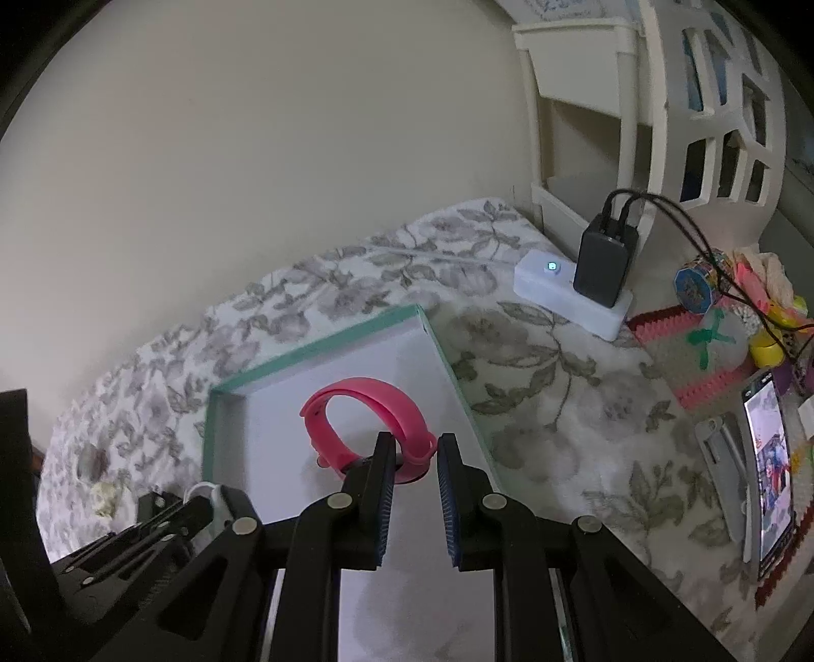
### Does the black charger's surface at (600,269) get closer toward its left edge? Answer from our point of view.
No.

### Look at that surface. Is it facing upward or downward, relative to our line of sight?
Down.

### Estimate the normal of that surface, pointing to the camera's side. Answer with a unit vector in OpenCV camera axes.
(-0.67, 0.66, -0.35)

